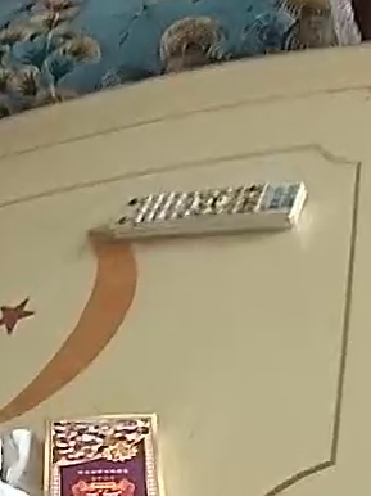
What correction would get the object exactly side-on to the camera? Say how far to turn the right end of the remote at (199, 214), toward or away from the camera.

Turn it away from the camera by 23 degrees.

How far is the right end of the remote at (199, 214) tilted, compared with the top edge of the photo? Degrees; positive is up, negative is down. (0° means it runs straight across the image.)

6

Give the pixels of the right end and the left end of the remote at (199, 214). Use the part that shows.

(307, 205) and (92, 227)

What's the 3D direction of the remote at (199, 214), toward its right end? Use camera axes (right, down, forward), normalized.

x=0.91, y=-0.08, z=-0.40

